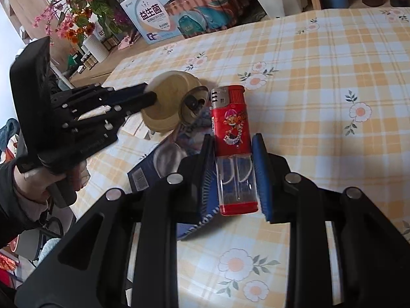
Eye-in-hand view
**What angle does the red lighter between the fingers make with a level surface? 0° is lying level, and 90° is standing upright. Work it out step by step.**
Ends: upper (226, 86); lower (239, 214)
Axis, lower to upper (right, down, forward): x=-0.06, y=-0.99, z=0.10
Up: x=-0.48, y=-0.45, z=-0.75
Result: 24 degrees.

